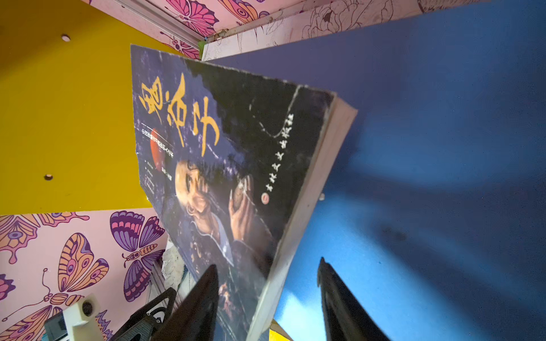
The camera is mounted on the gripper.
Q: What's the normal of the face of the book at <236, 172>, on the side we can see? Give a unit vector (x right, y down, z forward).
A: [-0.67, 0.15, -0.72]
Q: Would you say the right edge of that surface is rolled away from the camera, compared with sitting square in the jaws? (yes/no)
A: No.
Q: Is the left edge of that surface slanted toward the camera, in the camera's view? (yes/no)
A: No.
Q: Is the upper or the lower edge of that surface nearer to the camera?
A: The upper edge.
